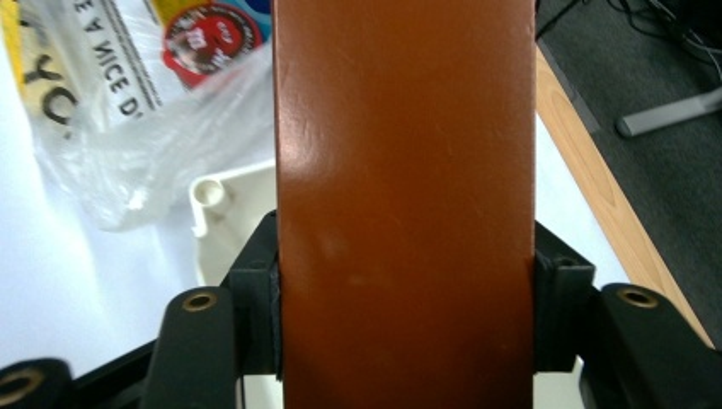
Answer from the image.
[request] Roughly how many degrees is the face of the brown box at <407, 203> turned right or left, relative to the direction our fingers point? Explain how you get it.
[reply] Normal (right, down, forward): x=0.01, y=0.07, z=-1.00
Fingers: x=-0.01, y=-0.31, z=0.95
Result: 0°
